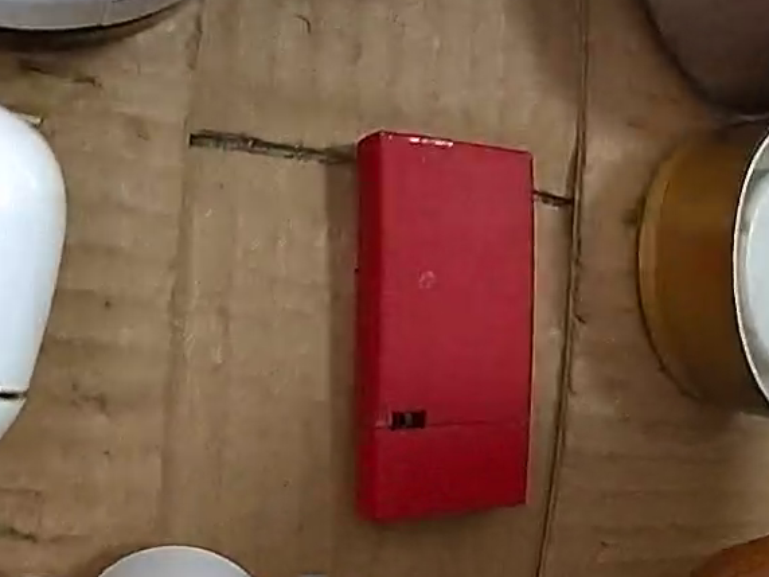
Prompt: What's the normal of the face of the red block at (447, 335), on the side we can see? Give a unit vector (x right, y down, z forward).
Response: [0.42, 0.01, -0.91]

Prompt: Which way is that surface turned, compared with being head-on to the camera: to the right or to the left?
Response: right

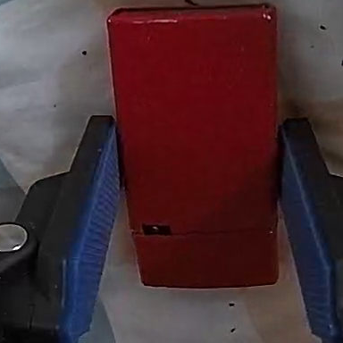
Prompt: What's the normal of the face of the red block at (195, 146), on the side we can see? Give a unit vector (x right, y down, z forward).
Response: [-0.12, 0.46, -0.88]

